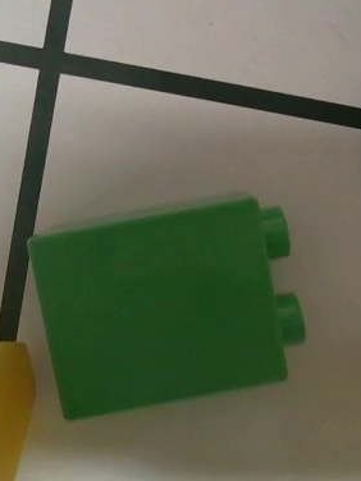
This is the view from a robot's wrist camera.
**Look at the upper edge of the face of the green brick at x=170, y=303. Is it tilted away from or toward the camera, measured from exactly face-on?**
toward

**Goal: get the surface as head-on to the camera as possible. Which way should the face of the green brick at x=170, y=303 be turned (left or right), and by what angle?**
turn it 2 degrees right

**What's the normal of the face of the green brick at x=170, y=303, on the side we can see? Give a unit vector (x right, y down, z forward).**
[-0.02, 0.16, -0.99]

